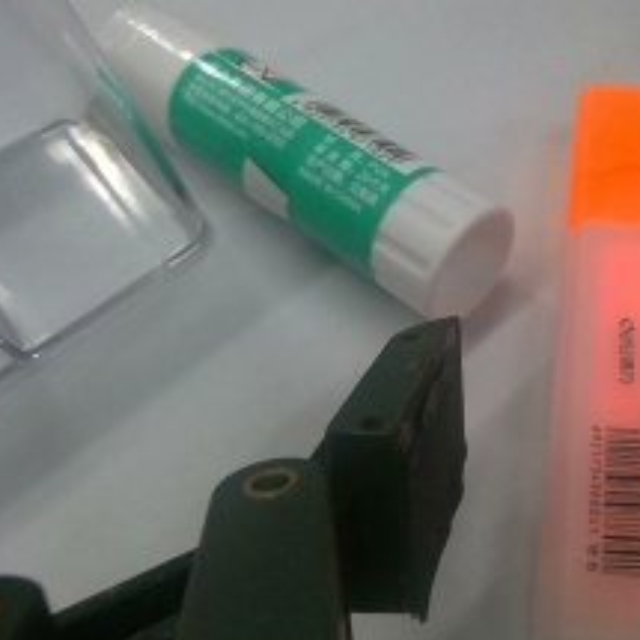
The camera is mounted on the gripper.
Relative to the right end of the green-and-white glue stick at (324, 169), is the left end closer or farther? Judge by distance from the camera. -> Farther.
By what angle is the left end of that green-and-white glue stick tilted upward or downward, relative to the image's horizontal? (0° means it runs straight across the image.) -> 34 degrees up.
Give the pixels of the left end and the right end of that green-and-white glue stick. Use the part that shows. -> (101, 17) and (495, 284)
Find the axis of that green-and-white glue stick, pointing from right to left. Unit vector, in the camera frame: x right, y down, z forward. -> (-0.66, -0.53, 0.54)
